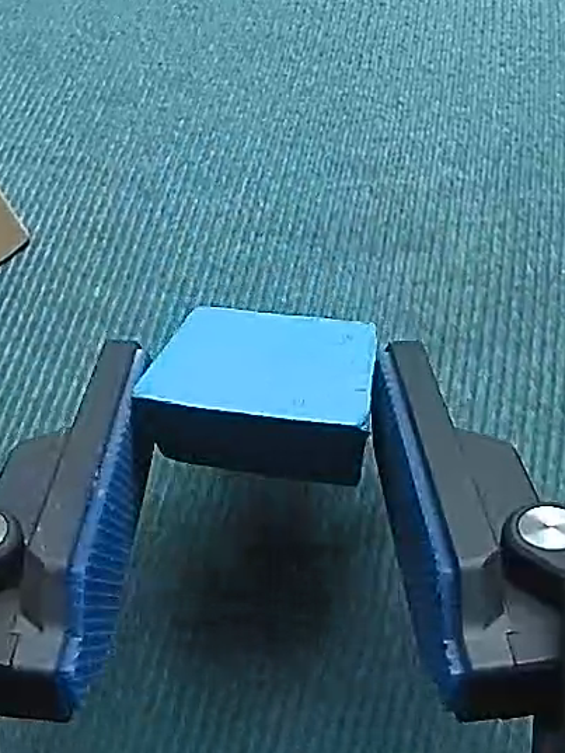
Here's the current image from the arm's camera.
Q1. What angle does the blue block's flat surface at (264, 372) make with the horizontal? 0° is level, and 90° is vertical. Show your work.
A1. Normal (right, down, forward): x=0.05, y=-0.87, z=-0.49
Up: x=-0.11, y=-0.41, z=-0.90
Result: 37 degrees

